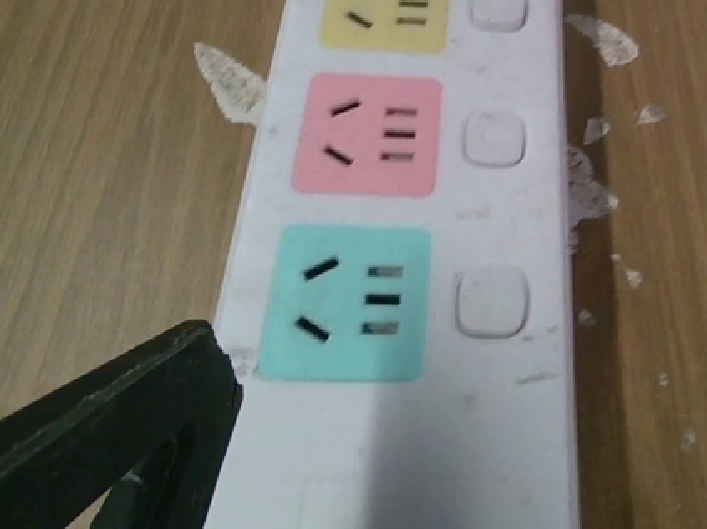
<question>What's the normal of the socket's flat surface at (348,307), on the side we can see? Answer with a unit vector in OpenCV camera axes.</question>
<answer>[-0.13, -0.30, -0.94]</answer>
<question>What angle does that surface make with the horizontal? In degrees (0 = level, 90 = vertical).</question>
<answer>1°</answer>
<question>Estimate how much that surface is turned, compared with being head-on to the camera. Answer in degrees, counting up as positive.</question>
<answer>14</answer>
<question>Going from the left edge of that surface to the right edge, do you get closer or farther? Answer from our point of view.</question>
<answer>closer</answer>
